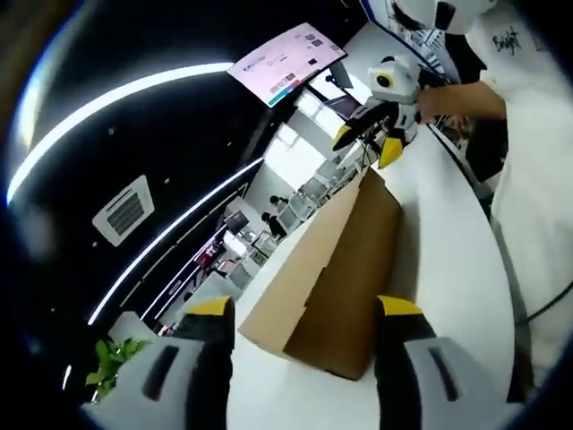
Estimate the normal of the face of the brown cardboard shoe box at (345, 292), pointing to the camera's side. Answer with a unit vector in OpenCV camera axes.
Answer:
x=0.47, y=-0.42, z=-0.78
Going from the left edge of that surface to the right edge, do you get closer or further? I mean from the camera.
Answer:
Further
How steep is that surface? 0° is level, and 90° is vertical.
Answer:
88 degrees
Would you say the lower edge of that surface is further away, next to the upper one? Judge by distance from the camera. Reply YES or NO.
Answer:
NO
